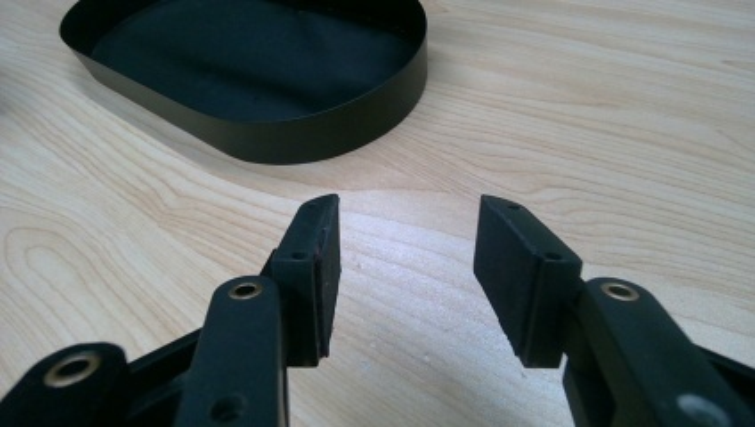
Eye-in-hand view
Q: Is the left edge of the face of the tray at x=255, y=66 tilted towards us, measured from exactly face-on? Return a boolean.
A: False
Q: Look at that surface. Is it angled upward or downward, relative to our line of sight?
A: Up.
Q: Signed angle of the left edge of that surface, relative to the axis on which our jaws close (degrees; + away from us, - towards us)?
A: 7
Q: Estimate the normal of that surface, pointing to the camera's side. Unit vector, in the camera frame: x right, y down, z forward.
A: [-0.12, -0.59, -0.80]
